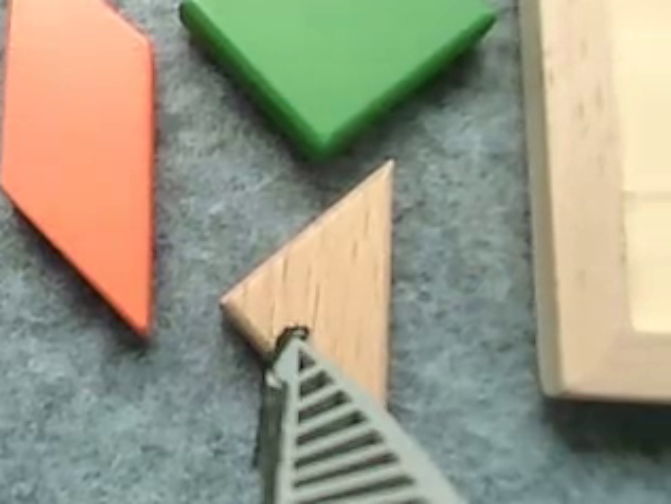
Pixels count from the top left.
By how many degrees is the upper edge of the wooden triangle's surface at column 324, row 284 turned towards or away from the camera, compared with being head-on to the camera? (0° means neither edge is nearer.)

away by 11°

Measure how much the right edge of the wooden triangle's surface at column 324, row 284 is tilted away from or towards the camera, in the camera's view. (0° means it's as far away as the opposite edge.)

away by 8°

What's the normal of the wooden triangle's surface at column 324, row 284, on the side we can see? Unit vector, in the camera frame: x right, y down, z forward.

[0.14, -0.21, -0.97]

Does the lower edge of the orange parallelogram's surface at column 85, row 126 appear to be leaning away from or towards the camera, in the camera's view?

towards

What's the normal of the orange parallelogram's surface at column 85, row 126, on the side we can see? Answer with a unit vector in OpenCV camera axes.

[0.12, -0.20, -0.97]

